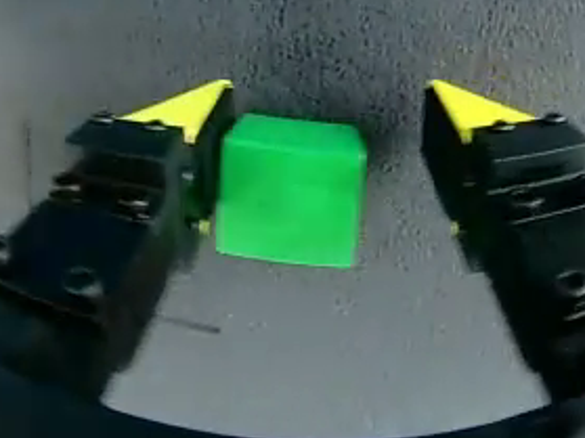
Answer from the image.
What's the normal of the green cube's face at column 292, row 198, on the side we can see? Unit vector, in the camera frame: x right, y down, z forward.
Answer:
x=-0.05, y=0.43, z=-0.90
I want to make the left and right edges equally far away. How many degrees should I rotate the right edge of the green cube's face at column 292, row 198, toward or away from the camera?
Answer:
turn it 3 deg away from the camera
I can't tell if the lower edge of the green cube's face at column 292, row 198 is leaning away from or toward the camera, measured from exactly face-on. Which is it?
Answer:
away
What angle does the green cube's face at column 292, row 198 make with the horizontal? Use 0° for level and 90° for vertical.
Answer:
3 deg
